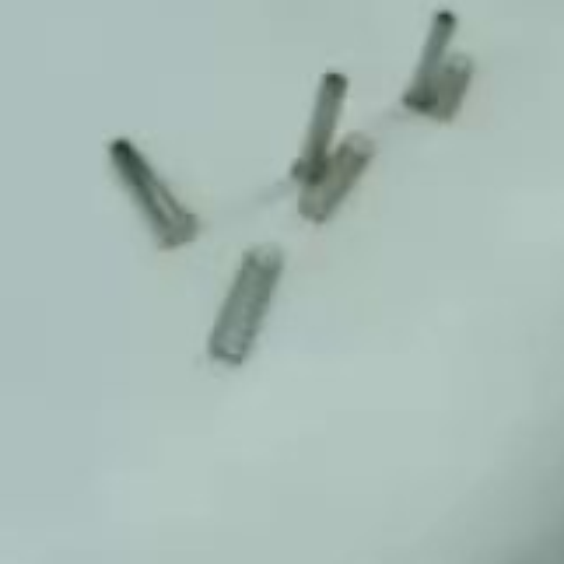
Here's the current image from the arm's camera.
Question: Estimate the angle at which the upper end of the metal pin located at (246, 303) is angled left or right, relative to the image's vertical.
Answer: right by 21 degrees

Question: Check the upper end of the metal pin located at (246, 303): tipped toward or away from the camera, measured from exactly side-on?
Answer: away

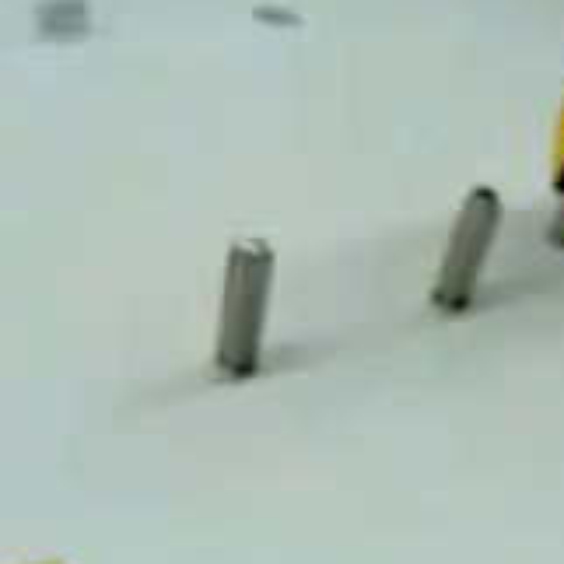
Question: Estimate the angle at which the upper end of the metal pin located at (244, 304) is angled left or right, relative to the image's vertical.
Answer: right by 7 degrees

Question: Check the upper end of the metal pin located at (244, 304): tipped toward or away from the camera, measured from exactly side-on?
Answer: toward

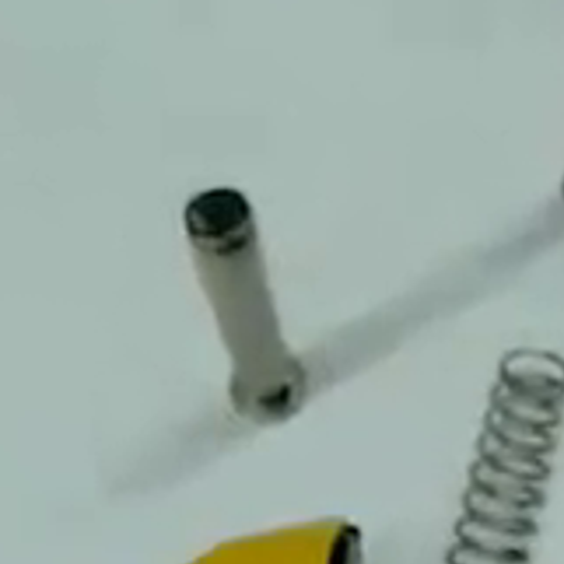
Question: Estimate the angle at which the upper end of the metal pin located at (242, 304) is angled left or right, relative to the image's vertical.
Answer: left by 18 degrees

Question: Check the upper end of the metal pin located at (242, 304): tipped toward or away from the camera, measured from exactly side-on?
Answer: toward

